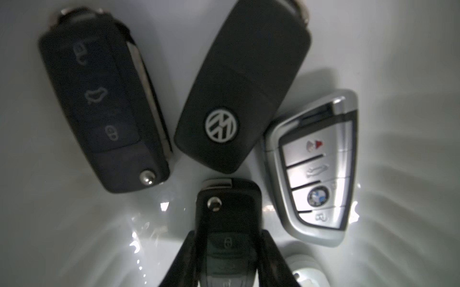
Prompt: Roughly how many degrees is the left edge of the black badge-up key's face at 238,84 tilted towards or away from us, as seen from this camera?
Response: 5 degrees towards.

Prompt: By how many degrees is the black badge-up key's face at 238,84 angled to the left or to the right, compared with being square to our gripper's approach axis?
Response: 1 degree right.

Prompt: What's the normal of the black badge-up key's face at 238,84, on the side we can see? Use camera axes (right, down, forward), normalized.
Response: x=0.04, y=0.25, z=-0.97

